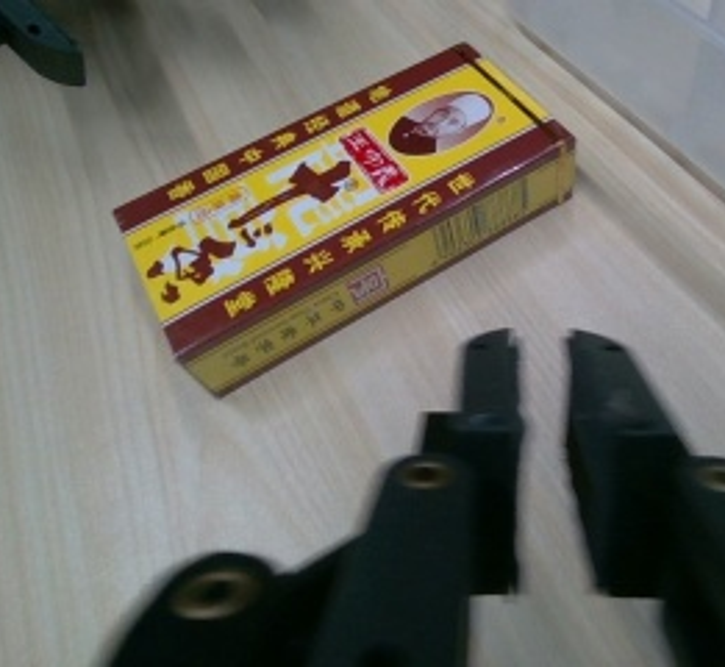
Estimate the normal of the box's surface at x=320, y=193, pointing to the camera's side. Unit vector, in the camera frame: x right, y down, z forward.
x=-0.23, y=-0.48, z=-0.85
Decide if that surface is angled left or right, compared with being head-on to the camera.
Left
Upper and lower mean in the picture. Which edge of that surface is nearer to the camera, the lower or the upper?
Lower
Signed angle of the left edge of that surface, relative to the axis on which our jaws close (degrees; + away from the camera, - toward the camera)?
4
